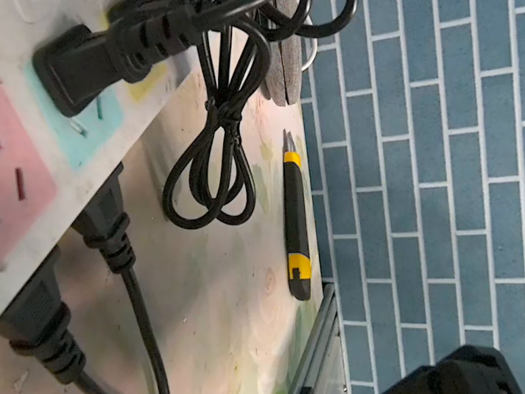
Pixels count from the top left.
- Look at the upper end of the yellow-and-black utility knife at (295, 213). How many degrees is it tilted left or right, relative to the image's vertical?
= Left by 4°
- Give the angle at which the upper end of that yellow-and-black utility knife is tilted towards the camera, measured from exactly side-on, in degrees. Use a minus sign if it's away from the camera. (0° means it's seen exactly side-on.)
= -6
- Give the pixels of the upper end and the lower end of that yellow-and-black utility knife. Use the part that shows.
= (289, 129) and (301, 300)
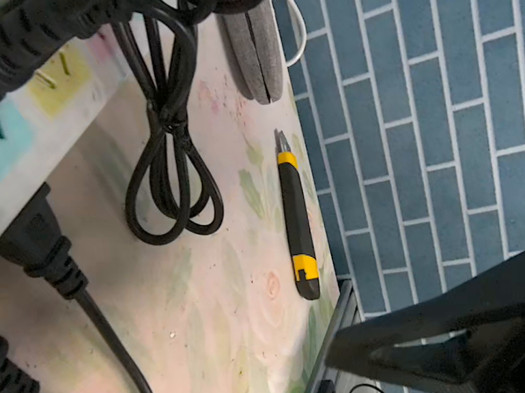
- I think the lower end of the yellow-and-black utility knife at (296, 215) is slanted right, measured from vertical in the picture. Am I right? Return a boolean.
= True
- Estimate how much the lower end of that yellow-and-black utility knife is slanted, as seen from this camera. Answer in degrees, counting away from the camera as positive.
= -7
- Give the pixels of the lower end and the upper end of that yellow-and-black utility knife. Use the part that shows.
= (311, 300) and (280, 129)
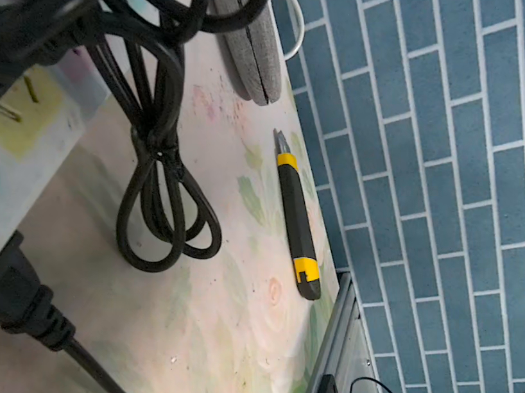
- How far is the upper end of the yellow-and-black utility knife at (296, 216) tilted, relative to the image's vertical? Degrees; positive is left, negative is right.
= 10
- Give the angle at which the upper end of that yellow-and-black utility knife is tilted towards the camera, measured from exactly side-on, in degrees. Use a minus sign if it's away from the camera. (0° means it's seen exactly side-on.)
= -4
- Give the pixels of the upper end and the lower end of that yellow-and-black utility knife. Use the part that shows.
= (280, 128) and (311, 300)
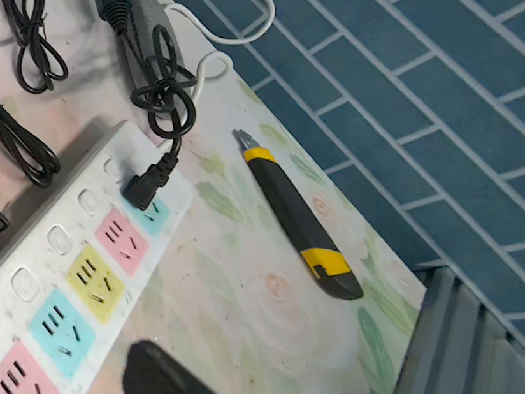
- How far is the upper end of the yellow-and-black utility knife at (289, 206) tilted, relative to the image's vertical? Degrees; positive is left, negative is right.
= 33
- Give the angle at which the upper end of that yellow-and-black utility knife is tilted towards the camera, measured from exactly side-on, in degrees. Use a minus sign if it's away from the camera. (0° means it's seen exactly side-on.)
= -7
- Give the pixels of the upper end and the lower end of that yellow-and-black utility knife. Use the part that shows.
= (237, 128) and (350, 300)
